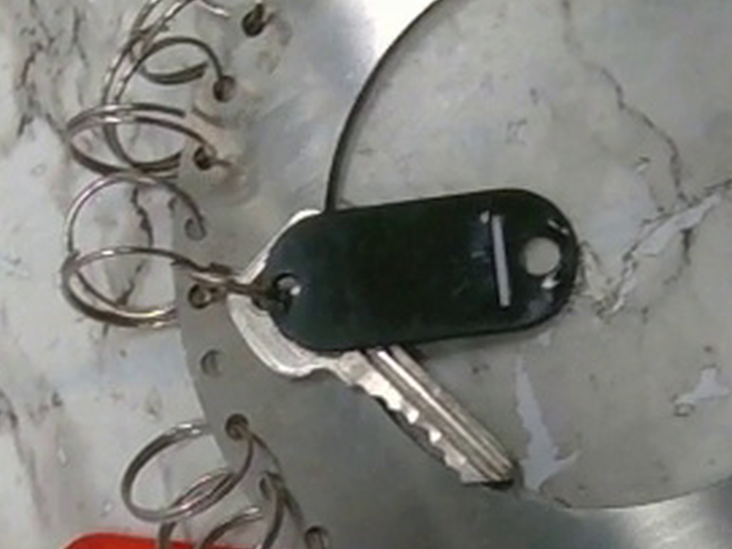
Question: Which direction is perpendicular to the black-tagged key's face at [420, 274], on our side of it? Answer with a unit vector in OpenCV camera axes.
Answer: x=-0.25, y=-0.21, z=-0.95

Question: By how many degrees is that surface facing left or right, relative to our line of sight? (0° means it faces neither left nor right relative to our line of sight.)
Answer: 12° left

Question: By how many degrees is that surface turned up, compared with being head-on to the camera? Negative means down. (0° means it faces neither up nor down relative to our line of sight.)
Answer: 12

